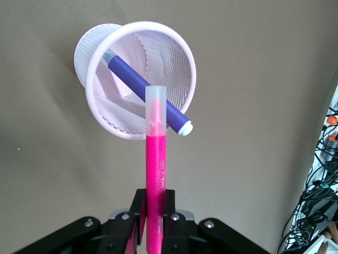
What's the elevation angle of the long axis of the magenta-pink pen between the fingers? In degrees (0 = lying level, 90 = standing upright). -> 20°
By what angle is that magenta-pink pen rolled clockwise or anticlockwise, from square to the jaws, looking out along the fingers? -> 2° clockwise
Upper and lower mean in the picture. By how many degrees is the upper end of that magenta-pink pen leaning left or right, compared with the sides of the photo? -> 1° right
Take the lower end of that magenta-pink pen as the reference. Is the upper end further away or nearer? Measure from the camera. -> nearer
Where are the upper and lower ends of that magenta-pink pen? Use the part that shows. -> <156, 86> and <154, 253>
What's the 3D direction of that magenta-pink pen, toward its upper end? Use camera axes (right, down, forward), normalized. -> x=0.02, y=-1.00, z=-0.09
